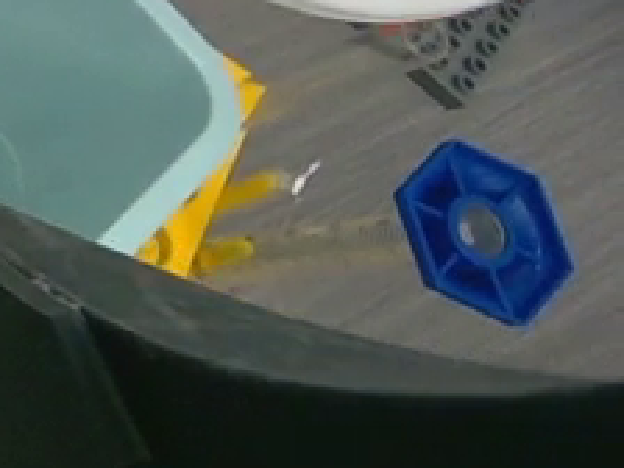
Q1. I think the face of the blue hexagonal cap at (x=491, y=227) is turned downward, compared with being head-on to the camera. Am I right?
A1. No

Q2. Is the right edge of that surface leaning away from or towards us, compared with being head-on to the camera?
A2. Away

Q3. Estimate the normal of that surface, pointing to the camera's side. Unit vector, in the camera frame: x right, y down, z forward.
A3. x=0.68, y=-0.14, z=-0.72

